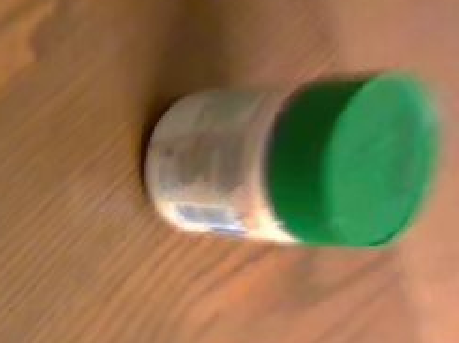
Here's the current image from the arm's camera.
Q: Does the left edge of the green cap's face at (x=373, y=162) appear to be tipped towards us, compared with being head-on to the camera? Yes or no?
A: yes
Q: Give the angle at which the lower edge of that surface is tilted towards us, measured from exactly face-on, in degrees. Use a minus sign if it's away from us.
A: -6
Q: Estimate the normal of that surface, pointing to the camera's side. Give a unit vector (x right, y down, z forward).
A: (0.78, 0.05, -0.62)
